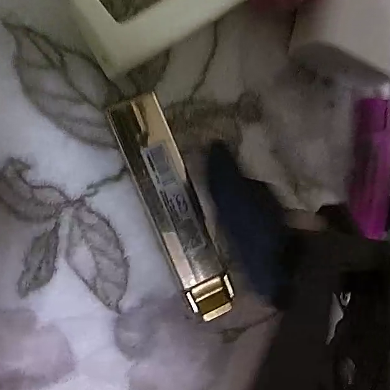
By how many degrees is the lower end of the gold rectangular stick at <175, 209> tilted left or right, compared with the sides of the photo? 21° right
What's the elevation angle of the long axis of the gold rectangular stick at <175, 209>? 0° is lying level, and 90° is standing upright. 0°
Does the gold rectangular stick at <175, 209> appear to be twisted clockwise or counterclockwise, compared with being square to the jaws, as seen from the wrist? counterclockwise
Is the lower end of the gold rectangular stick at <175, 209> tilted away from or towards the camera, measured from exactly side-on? away from the camera
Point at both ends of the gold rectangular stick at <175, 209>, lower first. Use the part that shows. <218, 318> and <131, 98>
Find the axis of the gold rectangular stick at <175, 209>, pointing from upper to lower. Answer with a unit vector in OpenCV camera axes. (0.35, 0.88, 0.32)
